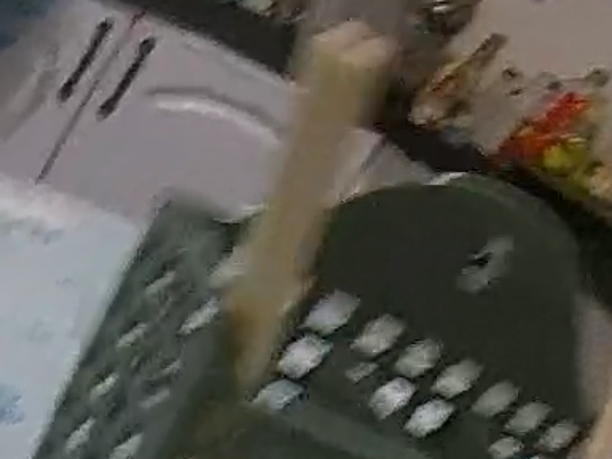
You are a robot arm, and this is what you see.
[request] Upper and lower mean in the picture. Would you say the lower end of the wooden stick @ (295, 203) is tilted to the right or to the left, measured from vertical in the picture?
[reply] left
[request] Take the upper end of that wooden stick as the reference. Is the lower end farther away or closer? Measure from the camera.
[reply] farther away
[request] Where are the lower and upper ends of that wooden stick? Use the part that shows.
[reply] (234, 387) and (360, 23)
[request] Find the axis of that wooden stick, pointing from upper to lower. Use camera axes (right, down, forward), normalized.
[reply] x=-0.26, y=0.76, z=0.59
